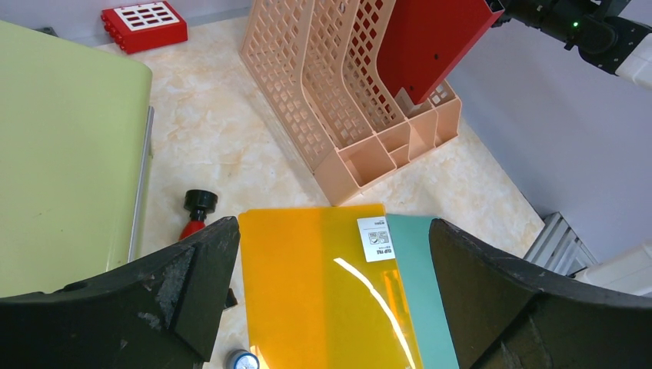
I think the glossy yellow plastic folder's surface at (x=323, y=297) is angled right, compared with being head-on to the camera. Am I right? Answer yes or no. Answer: yes
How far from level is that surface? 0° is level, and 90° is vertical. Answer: 2 deg
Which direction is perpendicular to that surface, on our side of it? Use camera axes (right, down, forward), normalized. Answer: (0.36, -0.38, -0.85)
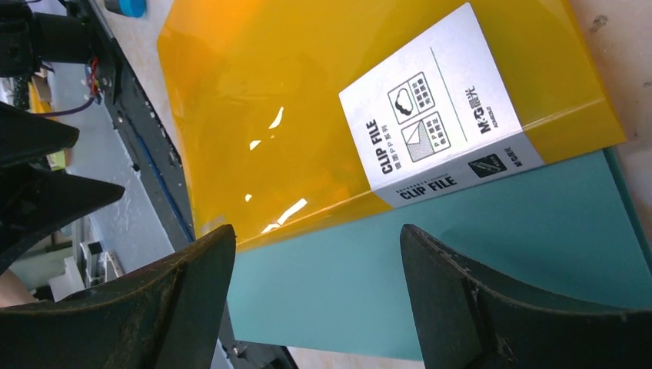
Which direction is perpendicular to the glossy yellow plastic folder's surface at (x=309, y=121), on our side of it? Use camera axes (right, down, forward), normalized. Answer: (-0.70, 0.13, -0.70)
